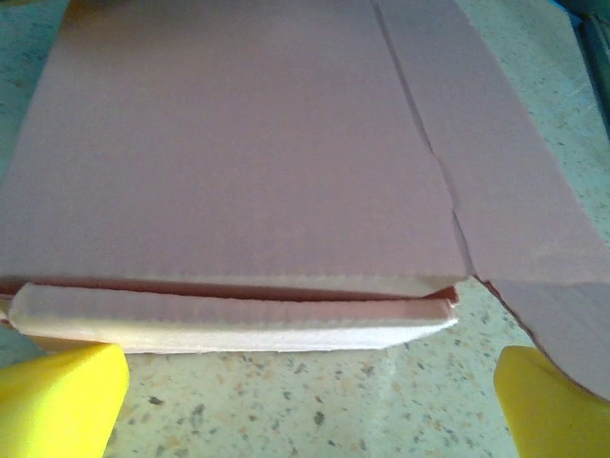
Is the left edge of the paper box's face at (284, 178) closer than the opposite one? Yes.
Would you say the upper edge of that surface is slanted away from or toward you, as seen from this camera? Away.
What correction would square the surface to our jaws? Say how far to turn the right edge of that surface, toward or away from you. Turn it toward me by 11 deg.
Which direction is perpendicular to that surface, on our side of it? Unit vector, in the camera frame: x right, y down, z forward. [0.17, -0.49, -0.85]
